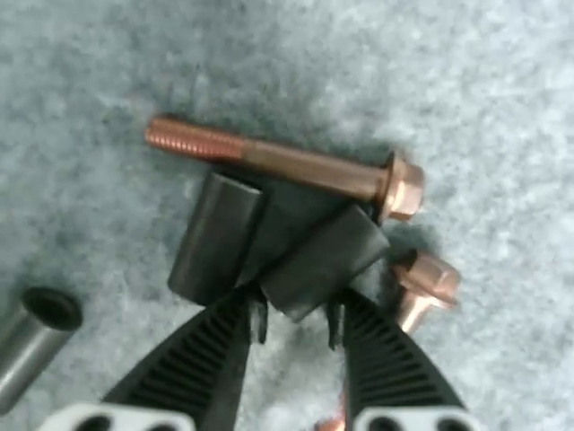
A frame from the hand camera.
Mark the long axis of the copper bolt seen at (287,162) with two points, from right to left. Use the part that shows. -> (422,195) and (145,128)
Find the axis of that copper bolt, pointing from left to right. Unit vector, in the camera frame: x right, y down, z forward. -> (0.97, 0.24, -0.04)
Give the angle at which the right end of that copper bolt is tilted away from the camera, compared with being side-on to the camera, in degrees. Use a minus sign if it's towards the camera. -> -4
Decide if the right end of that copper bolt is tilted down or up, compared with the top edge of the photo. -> Down
